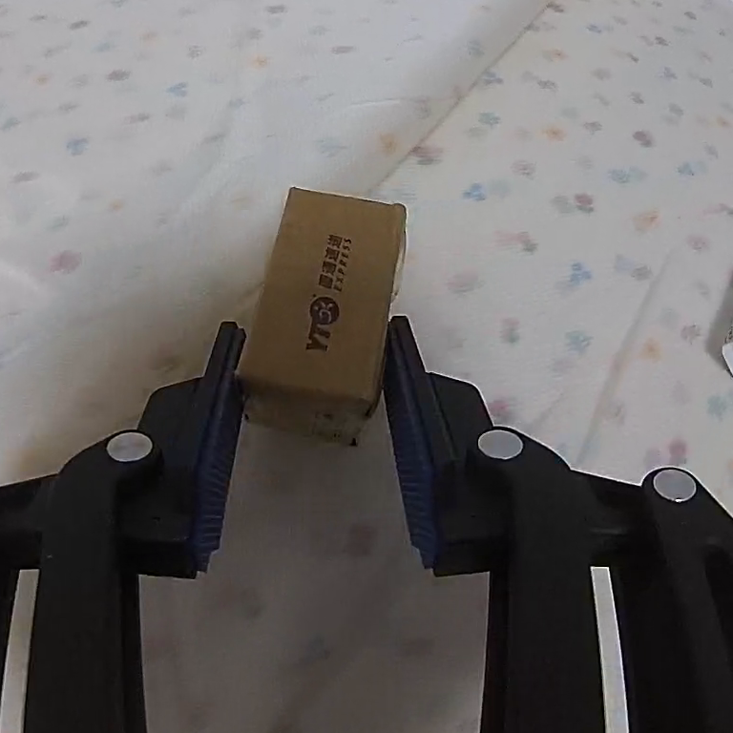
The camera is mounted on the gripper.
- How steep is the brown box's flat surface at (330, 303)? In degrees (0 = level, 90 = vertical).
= 2 degrees.
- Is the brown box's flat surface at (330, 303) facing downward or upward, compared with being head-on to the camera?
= Upward.
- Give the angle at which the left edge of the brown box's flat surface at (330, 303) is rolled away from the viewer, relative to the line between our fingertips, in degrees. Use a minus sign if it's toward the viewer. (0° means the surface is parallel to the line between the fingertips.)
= -2
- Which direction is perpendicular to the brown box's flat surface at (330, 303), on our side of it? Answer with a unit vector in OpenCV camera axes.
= [0.13, -0.35, -0.93]
